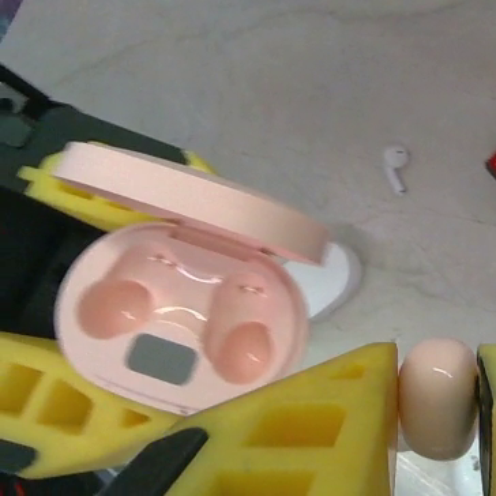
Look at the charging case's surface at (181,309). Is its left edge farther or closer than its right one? Farther.
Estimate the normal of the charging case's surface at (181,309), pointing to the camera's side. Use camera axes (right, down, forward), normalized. [-0.22, -0.14, -0.97]
